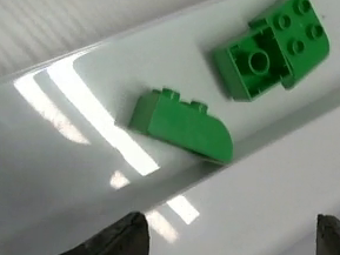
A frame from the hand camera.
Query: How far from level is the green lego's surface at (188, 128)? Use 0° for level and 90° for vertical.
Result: 2 deg
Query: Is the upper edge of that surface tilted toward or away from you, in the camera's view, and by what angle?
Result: 1 deg toward
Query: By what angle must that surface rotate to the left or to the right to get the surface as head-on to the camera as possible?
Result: turn it 22 deg left
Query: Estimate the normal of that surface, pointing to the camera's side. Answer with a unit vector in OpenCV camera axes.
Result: (0.33, 0.02, -0.94)
